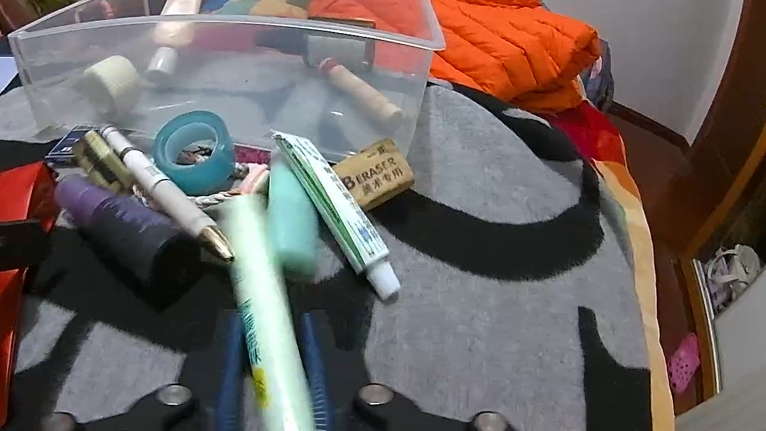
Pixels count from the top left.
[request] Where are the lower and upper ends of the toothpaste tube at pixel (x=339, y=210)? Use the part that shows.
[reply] (x=393, y=296) and (x=281, y=125)
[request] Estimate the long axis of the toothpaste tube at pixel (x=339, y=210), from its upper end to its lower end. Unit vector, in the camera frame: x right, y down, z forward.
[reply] [0.55, 0.80, -0.23]
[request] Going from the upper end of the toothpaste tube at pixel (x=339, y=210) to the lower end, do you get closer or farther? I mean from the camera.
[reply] closer
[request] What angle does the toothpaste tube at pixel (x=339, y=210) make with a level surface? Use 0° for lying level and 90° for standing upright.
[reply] 18 degrees
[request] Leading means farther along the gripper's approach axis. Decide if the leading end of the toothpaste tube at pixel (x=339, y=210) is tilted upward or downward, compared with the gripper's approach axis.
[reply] up
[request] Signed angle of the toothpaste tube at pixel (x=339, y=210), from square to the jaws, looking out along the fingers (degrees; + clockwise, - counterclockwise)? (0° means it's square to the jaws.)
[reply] -34
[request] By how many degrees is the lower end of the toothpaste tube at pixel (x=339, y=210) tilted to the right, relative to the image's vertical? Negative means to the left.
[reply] 33
